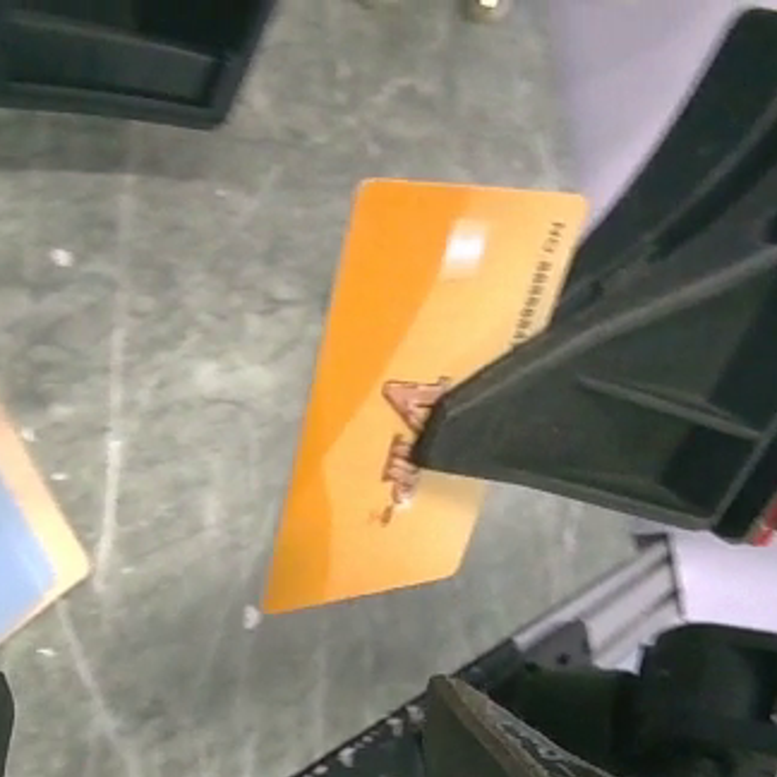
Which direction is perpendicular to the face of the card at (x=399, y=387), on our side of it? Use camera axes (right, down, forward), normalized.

x=0.60, y=0.40, z=-0.69

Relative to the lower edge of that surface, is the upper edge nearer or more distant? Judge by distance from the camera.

nearer

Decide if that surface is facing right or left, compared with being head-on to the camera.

right

